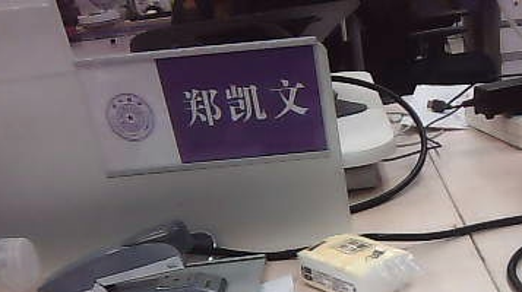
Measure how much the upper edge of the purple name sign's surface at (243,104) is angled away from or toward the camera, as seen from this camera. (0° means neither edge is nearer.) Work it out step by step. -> Normal (right, down, forward): (-0.09, 0.27, -0.96)
Result: toward the camera by 13 deg
